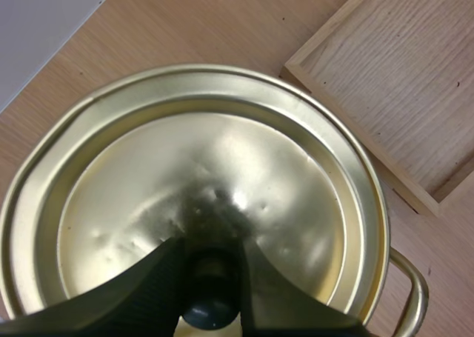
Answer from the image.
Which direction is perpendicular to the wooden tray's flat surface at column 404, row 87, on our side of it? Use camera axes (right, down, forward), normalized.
x=-0.04, y=0.00, z=-1.00
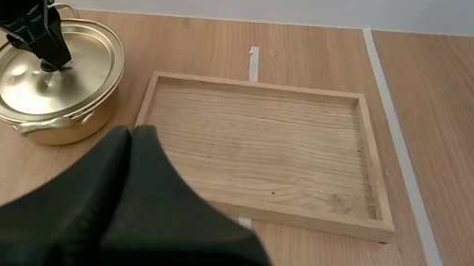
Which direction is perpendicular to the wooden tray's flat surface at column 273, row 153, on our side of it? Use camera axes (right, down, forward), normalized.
x=0.05, y=-0.56, z=-0.83
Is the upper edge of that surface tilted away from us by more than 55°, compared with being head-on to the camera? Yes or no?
No.
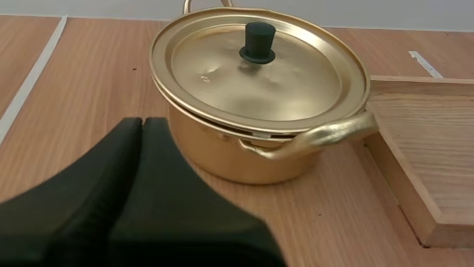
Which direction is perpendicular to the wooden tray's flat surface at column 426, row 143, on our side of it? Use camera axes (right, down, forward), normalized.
x=0.12, y=-0.71, z=-0.69
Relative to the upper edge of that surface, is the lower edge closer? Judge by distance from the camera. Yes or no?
Yes.
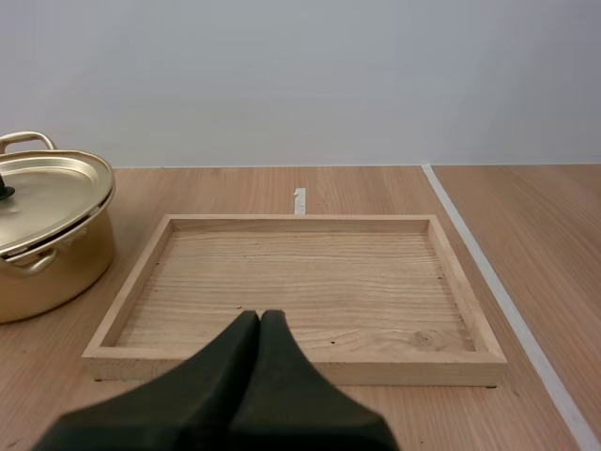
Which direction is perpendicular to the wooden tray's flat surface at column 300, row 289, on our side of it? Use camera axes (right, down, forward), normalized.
x=-0.02, y=-0.81, z=-0.59
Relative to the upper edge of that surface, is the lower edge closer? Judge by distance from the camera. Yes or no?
Yes.
